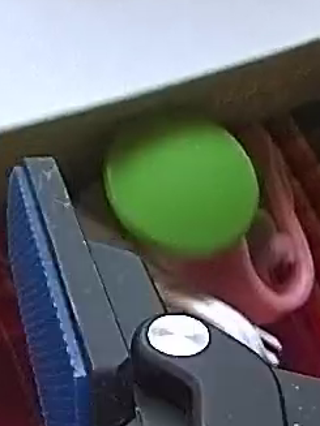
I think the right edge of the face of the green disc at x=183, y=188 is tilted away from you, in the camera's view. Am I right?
Yes.
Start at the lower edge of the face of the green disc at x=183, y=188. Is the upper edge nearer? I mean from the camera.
No.
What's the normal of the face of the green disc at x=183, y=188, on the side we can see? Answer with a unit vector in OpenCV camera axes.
(0.34, -0.44, -0.83)
